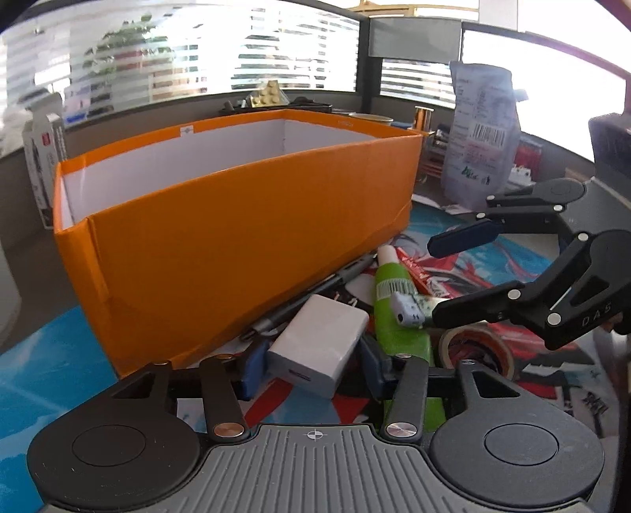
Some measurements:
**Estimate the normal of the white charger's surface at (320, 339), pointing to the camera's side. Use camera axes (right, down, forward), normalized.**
(0.02, -0.82, -0.58)

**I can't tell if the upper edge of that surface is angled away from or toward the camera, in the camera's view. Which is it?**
away from the camera

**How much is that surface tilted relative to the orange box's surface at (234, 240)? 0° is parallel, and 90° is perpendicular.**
87 degrees

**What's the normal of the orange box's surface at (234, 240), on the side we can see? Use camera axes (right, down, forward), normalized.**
(0.71, 0.38, -0.59)

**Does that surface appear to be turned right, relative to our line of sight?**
yes

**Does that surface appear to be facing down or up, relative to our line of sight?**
down

